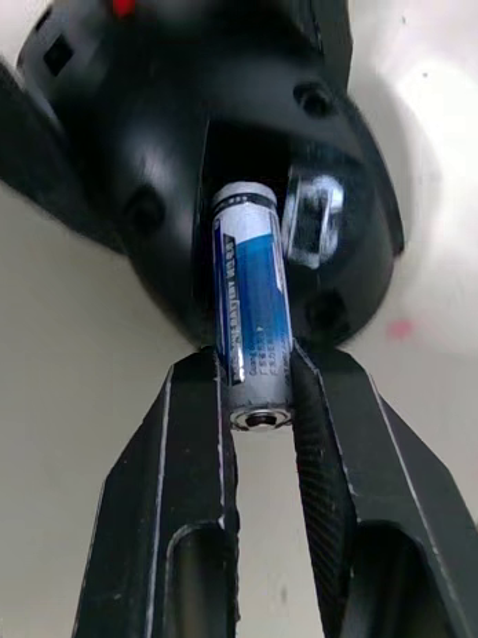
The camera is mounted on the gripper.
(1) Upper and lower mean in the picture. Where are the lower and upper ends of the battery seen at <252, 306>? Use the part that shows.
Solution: <262, 429> and <243, 181>
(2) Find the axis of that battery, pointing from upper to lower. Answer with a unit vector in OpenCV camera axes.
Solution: x=0.06, y=0.89, z=-0.46
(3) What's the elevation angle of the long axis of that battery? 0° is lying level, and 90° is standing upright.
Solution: 19 degrees
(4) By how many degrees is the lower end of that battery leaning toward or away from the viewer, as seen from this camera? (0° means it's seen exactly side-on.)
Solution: toward by 30 degrees
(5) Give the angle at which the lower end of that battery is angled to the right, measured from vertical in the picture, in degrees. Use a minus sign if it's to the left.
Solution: 4
